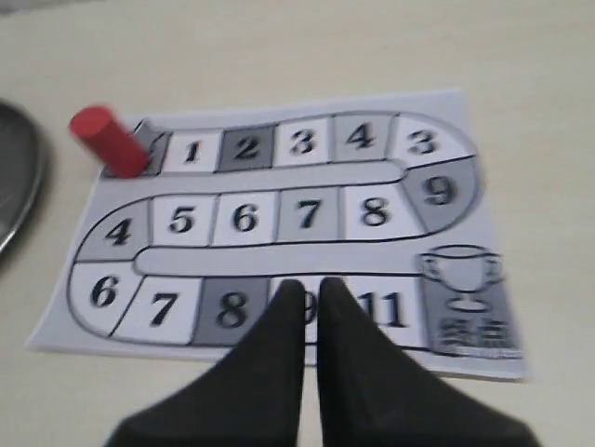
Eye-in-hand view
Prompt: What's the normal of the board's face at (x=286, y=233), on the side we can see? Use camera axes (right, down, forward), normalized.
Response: (-0.18, -0.53, -0.83)

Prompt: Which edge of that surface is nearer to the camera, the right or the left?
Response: The right edge.

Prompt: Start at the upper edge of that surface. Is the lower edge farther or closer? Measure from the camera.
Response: Closer.

